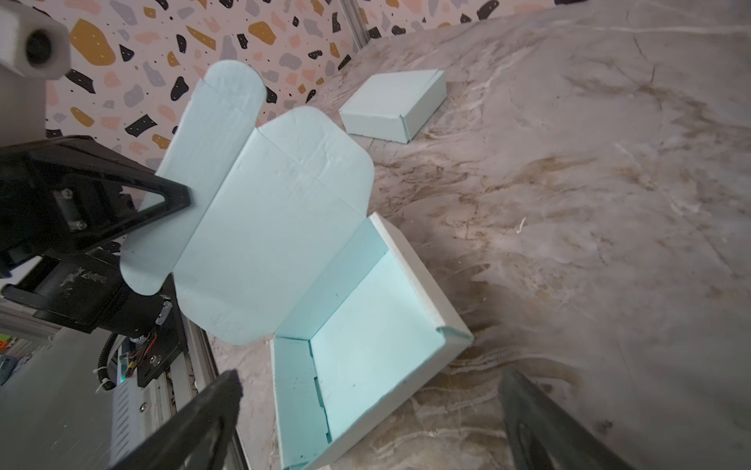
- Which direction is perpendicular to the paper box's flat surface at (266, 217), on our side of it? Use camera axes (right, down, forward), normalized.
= (0.08, 0.43, -0.90)
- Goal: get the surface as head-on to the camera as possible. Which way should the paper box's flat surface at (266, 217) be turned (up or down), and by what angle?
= Turn it 23 degrees up
